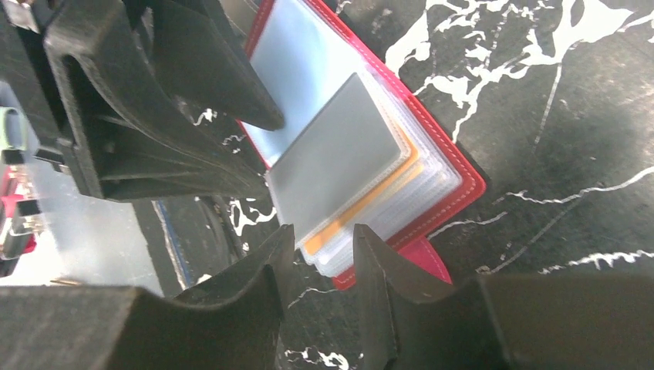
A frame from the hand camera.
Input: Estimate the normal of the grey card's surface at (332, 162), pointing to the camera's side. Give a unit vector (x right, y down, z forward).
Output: x=-0.70, y=0.02, z=-0.72
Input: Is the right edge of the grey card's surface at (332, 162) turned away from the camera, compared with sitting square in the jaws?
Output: No.
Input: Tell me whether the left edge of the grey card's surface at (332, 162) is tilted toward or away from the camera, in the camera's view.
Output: Away.
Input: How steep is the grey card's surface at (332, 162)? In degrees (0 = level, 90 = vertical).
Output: 9 deg.
